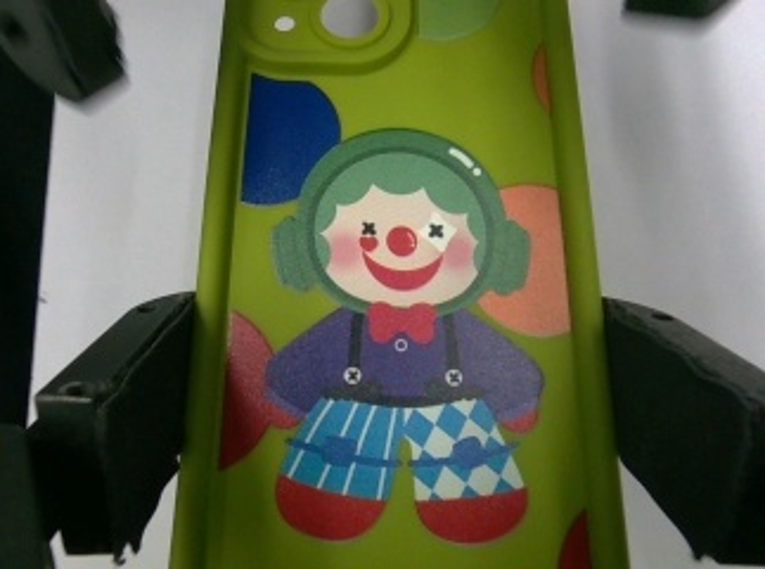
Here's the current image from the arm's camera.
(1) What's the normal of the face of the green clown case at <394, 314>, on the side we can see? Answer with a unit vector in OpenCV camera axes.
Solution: (0.09, -0.26, -0.96)
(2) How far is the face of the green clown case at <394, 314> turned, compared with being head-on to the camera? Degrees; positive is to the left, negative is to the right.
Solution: -6
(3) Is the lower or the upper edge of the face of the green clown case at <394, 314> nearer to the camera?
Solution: Lower.
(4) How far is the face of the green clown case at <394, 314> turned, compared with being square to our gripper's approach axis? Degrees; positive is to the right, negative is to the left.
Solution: 0
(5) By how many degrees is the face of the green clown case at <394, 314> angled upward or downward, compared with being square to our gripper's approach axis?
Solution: 32° up.
